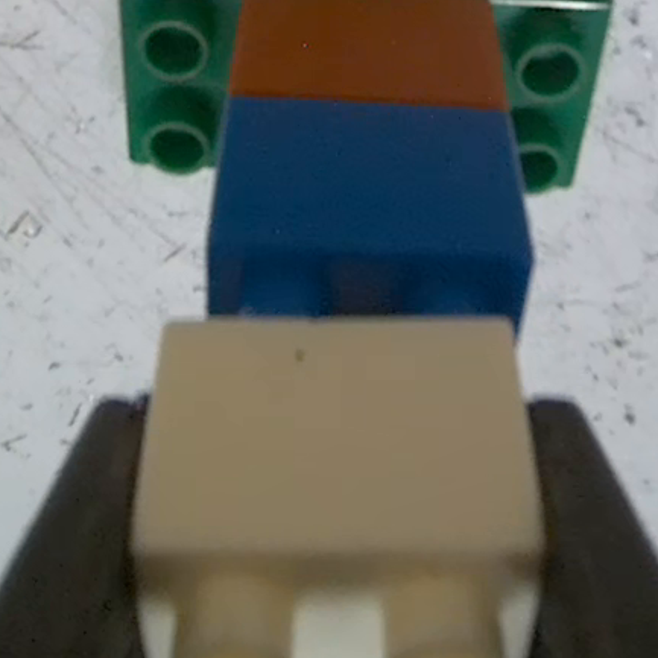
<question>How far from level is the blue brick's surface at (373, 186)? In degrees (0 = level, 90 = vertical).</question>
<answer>86 degrees</answer>
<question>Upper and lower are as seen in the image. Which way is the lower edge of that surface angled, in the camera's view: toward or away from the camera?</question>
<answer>toward</answer>
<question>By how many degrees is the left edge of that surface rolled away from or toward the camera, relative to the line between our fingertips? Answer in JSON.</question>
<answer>{"direction": "toward", "degrees": 2}</answer>
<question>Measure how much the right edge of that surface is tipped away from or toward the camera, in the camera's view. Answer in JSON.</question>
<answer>{"direction": "away", "degrees": 4}</answer>
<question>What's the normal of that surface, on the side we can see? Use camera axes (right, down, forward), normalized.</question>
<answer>(0.03, -0.54, -0.84)</answer>
